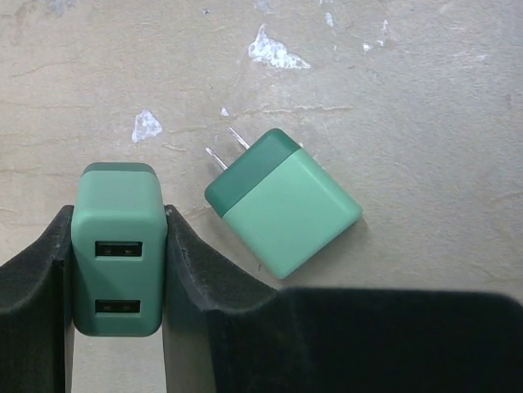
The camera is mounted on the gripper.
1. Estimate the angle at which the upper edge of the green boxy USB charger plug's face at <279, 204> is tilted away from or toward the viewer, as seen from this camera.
away from the viewer by 2°
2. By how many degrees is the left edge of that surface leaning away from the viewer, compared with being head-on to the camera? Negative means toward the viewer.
5
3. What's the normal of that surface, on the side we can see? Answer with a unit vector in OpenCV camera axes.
[-0.13, -0.06, -0.99]
